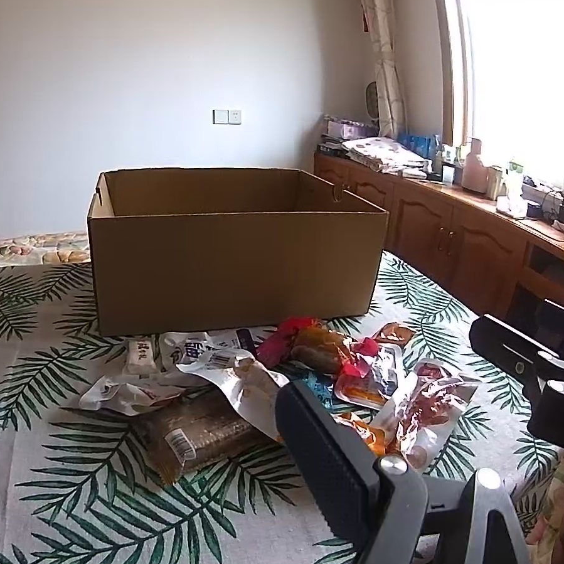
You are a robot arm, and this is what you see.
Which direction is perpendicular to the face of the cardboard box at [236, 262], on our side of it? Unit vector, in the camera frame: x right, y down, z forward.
(0.37, 0.48, -0.80)
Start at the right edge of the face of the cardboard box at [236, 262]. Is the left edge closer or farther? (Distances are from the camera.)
closer
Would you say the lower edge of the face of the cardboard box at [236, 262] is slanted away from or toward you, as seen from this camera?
away
